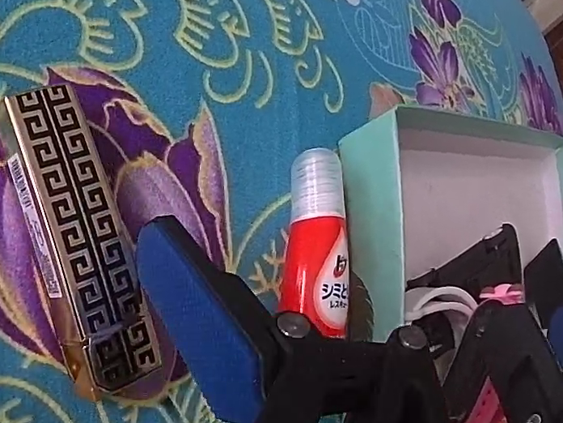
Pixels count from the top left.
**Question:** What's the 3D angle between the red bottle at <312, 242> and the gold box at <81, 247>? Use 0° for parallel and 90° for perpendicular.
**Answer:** 37°

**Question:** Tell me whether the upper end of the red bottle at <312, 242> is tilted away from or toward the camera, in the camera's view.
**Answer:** Away from the camera

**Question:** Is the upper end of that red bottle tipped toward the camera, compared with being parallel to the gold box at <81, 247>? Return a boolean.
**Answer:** False

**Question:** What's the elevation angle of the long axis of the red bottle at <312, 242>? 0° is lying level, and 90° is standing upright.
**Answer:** 1°

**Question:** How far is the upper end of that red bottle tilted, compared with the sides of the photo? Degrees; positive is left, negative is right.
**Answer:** -7

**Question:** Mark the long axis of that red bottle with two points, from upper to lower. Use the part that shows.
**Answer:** <320, 147> and <295, 335>

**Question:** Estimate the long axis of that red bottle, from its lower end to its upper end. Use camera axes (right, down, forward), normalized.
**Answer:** x=0.09, y=-0.94, z=0.34

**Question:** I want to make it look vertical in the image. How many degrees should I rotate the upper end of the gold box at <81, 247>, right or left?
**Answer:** Turn it 17° right

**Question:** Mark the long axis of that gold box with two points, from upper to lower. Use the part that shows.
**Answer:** <29, 87> and <124, 406>

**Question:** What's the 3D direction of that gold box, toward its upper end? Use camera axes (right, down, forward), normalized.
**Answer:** x=-0.34, y=-0.93, z=-0.13

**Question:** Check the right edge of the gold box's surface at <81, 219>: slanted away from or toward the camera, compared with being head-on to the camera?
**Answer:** Away from the camera

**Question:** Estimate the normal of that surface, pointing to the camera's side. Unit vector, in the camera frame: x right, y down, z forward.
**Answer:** x=0.69, y=-0.17, z=-0.70

